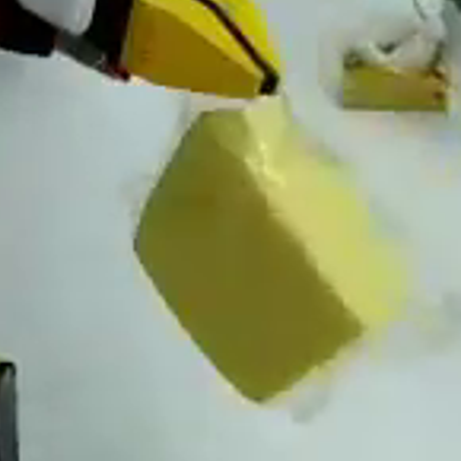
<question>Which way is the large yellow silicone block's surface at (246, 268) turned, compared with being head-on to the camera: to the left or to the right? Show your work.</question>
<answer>Normal (right, down, forward): x=-0.68, y=0.25, z=-0.69
Result: left</answer>
